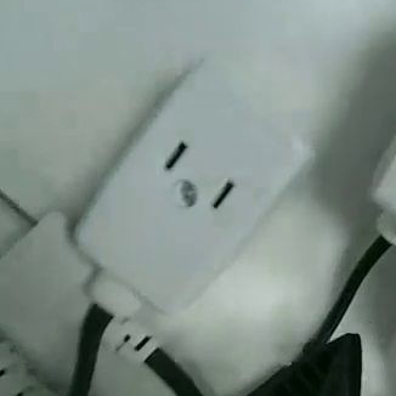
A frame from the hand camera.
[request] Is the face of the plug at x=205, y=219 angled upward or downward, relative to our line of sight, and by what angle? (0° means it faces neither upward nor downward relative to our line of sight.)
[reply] downward by 7°
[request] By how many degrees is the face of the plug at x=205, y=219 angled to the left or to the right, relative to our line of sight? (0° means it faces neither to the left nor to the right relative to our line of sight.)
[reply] to the left by 21°
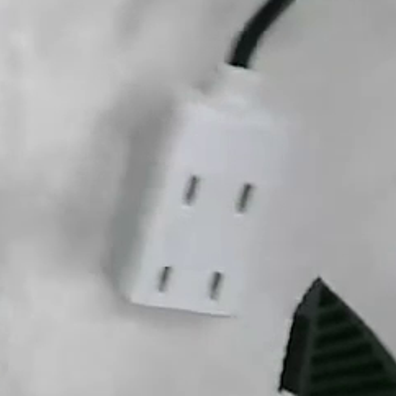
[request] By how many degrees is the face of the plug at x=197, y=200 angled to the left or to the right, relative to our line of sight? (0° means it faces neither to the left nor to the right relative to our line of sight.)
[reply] to the right by 14°
